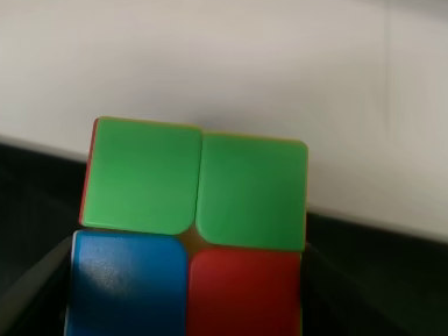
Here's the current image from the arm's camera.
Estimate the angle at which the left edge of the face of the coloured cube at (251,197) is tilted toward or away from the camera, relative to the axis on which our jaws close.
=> Toward the camera by 2°.
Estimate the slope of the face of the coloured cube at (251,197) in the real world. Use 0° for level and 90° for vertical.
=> 10°.
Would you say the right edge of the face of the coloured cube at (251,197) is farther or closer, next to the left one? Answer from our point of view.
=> Farther.
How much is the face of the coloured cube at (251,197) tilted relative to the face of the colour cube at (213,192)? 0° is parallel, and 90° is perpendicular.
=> 1°.
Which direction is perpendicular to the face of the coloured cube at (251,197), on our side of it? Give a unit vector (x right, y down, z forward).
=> [0.14, -0.13, -0.98]
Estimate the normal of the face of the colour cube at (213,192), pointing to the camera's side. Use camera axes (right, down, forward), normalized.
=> [0.14, -0.11, -0.98]
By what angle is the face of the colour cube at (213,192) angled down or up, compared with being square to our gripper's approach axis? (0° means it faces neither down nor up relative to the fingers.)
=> Up by 40°.
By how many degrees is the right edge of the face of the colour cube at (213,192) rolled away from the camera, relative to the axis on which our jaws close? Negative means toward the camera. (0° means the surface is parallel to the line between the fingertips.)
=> 3
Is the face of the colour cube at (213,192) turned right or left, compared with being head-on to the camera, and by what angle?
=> Right by 6°.
